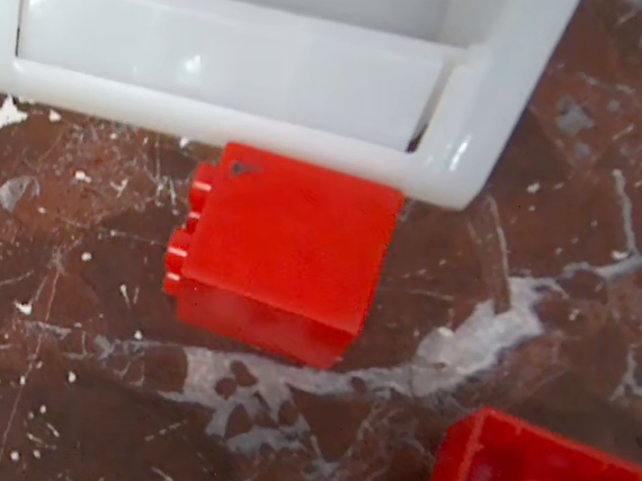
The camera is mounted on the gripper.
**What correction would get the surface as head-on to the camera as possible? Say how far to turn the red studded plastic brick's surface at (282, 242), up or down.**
turn it down by 21°

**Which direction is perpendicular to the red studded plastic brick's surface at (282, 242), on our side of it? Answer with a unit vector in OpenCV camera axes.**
x=0.19, y=-0.36, z=-0.91

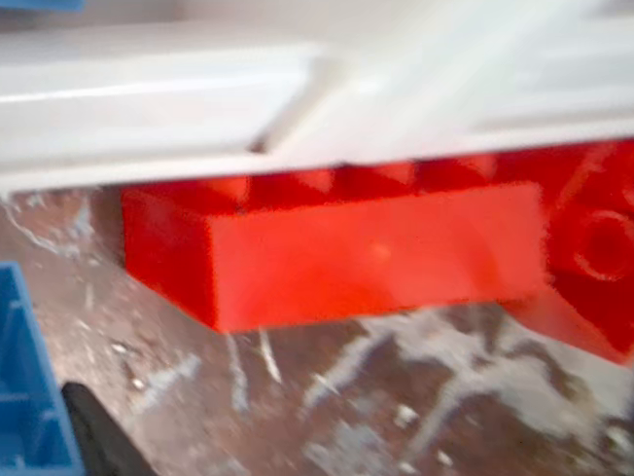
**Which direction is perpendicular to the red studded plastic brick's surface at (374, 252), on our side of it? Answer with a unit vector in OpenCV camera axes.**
x=0.63, y=0.21, z=-0.74

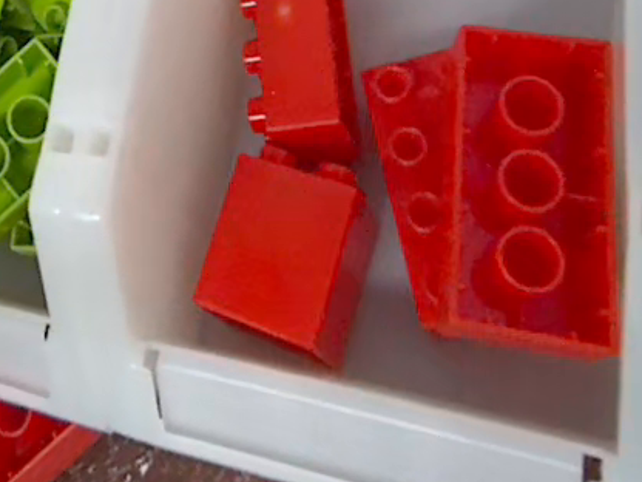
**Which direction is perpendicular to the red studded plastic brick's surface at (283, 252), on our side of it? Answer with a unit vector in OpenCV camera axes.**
x=-0.18, y=-0.24, z=-0.95

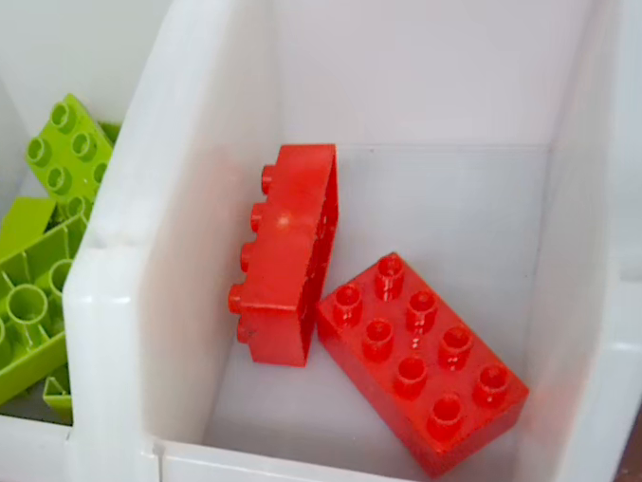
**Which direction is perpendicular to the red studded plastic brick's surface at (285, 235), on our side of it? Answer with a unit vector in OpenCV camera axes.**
x=-0.07, y=-0.65, z=-0.75

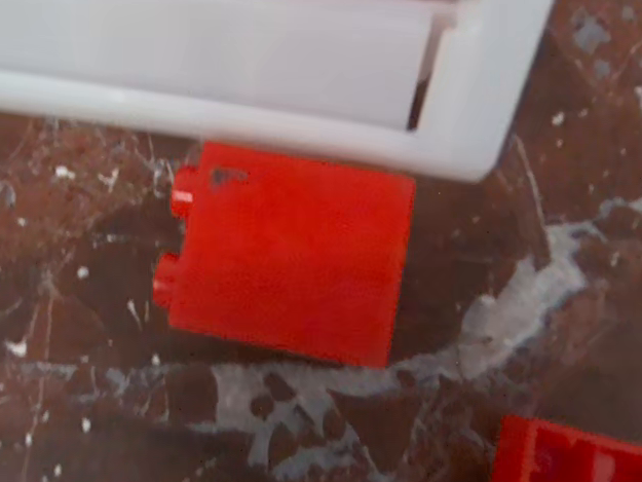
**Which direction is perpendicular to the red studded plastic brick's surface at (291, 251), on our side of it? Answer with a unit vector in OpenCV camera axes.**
x=0.03, y=-0.17, z=-0.99

